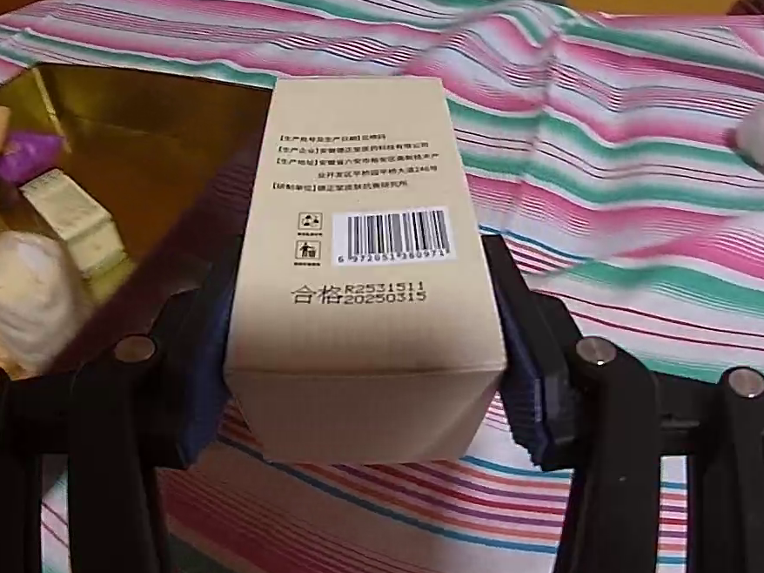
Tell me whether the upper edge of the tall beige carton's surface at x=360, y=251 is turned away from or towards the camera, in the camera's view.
away
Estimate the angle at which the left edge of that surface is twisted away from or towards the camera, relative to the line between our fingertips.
1 degree away
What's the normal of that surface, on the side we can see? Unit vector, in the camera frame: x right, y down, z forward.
[0.01, -0.58, -0.81]
